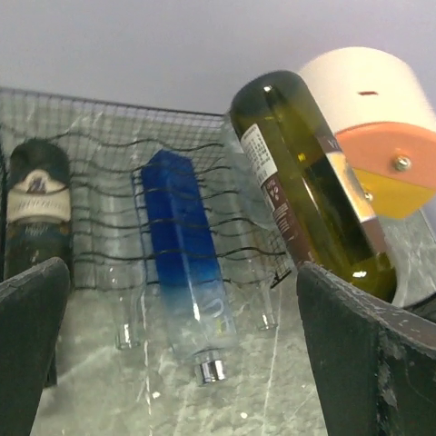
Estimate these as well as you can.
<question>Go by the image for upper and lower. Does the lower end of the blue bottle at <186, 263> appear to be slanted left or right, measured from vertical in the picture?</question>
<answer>Right</answer>
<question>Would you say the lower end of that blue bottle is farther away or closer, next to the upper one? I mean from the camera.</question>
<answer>Closer</answer>
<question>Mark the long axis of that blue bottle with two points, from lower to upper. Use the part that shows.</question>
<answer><209, 383> and <164, 150></answer>
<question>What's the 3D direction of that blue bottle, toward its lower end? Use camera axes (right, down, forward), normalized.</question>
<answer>[0.21, 0.86, -0.46]</answer>
